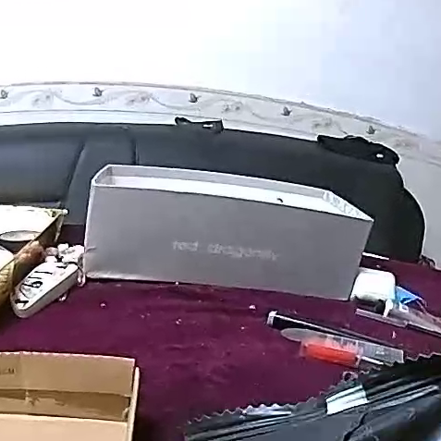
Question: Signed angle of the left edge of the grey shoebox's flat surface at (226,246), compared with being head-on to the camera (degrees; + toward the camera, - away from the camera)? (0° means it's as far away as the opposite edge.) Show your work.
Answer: Normal (right, down, forward): [0.09, 0.22, -0.97]
Result: 6

